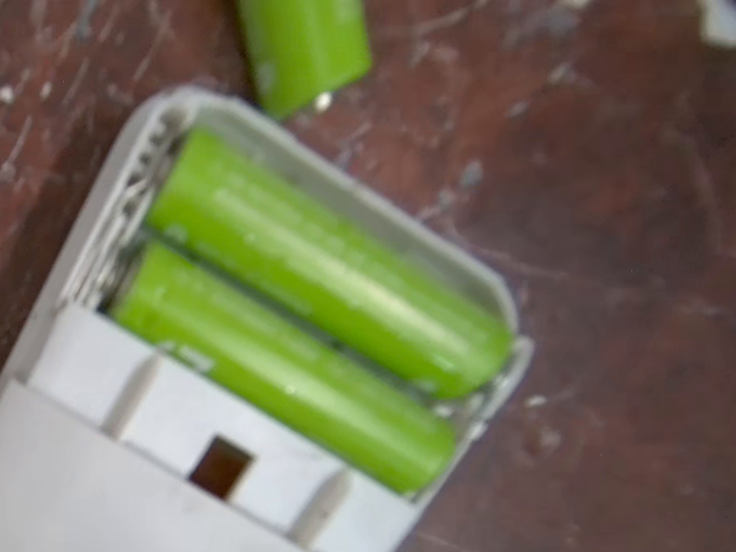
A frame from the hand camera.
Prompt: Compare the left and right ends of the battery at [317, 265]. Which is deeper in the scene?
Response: the right end

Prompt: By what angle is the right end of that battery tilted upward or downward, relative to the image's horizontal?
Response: 32 degrees downward

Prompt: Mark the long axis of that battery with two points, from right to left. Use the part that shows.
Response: [495, 374] and [165, 172]

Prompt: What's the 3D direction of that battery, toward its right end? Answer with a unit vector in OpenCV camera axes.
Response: x=0.72, y=0.53, z=0.45

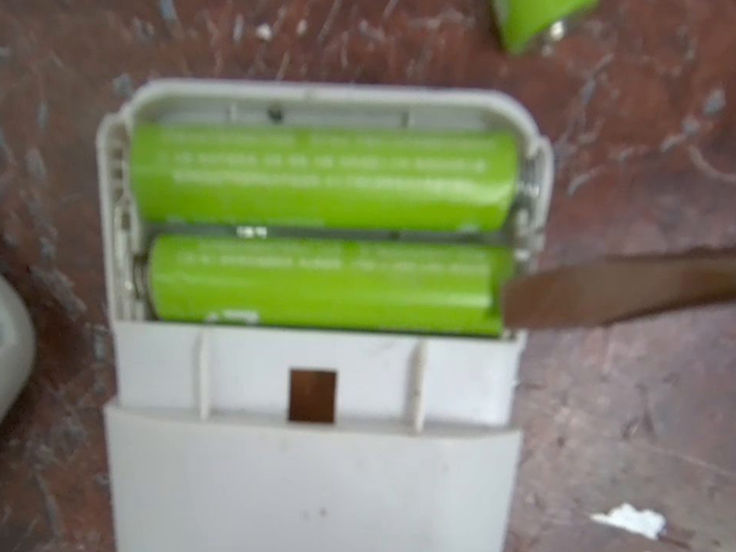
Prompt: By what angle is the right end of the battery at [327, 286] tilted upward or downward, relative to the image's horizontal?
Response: 4 degrees downward

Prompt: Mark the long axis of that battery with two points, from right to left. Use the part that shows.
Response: [510, 298] and [147, 274]

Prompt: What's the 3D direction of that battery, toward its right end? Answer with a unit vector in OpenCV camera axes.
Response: x=1.00, y=0.07, z=0.04

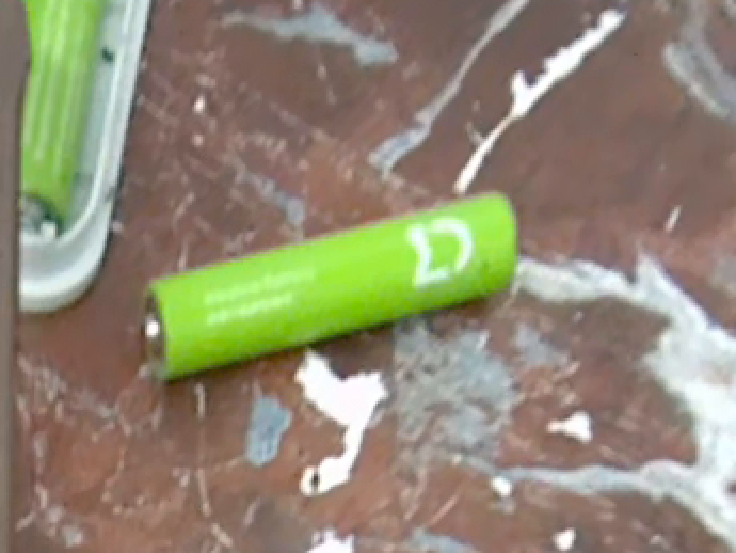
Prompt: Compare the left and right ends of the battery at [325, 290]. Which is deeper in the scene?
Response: the right end

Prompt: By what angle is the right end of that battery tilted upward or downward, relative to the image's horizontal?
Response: 15 degrees upward

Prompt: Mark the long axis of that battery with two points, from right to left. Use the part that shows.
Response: [516, 239] and [147, 337]

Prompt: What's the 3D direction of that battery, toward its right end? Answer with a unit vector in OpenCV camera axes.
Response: x=0.92, y=-0.16, z=0.37

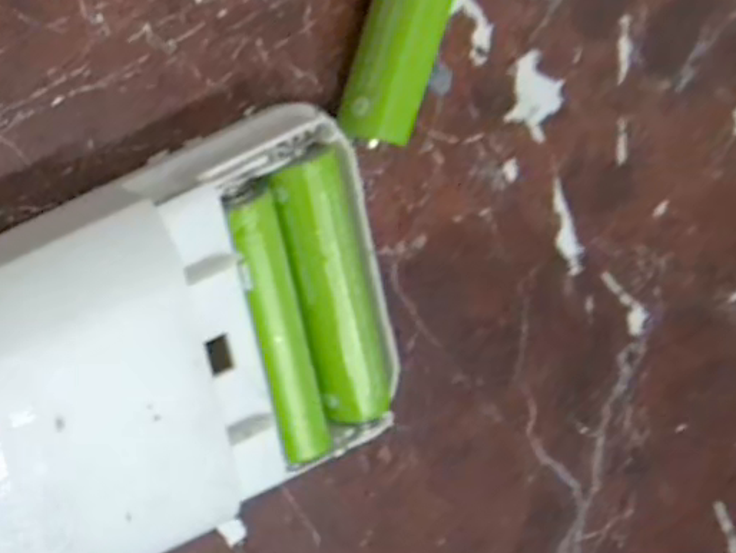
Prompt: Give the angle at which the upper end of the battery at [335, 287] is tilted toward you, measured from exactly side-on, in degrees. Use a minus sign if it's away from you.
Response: 25

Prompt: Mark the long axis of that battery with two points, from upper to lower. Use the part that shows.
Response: [305, 153] and [365, 423]

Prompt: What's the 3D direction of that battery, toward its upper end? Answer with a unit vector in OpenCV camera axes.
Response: x=-0.18, y=-0.89, z=-0.42

